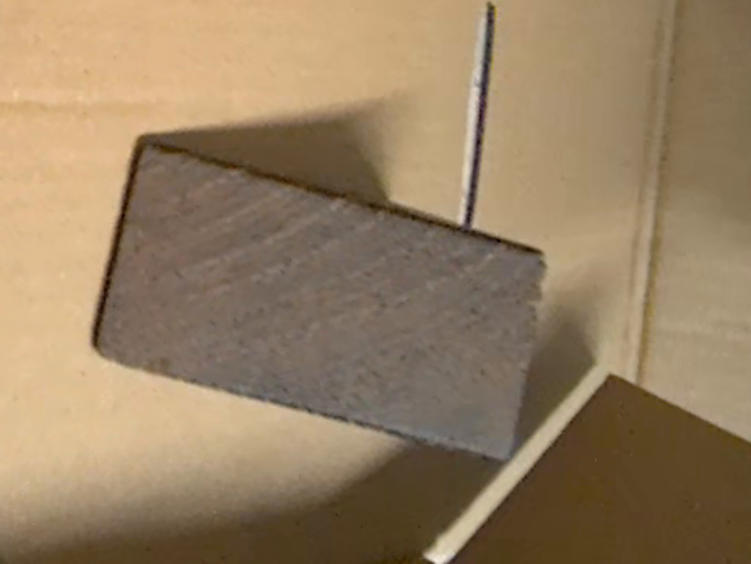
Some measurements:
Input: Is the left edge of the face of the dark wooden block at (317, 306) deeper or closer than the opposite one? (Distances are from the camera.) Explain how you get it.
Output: Normal (right, down, forward): x=0.58, y=0.12, z=-0.80
Result: Closer
